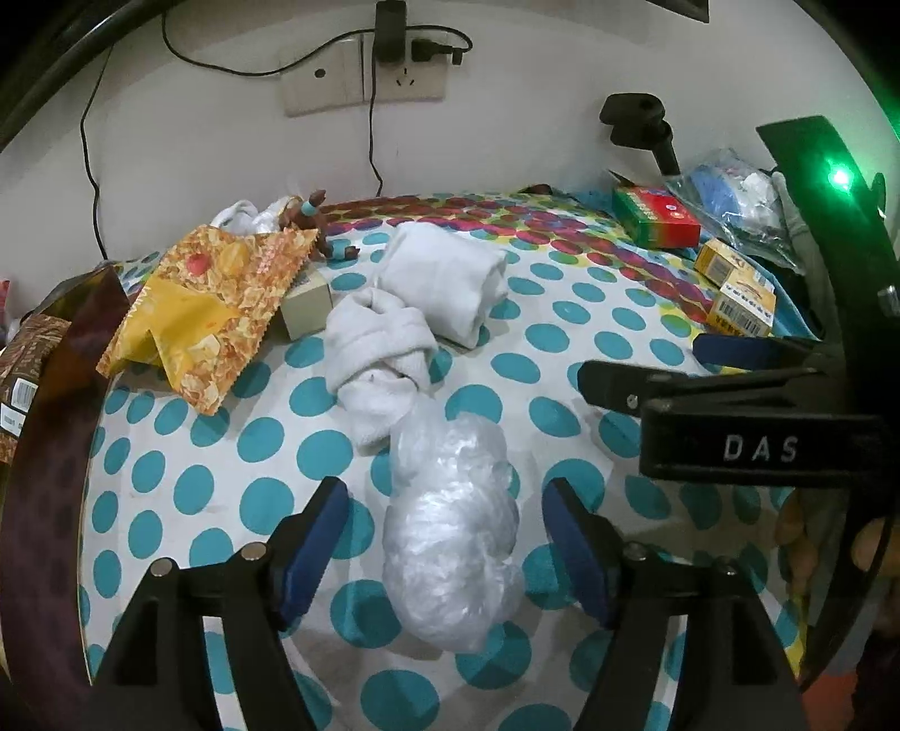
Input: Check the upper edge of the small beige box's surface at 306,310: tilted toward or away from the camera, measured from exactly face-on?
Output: toward
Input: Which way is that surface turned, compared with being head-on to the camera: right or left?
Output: right
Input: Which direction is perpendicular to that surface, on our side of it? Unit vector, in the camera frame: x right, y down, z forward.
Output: (0.58, 0.57, -0.58)
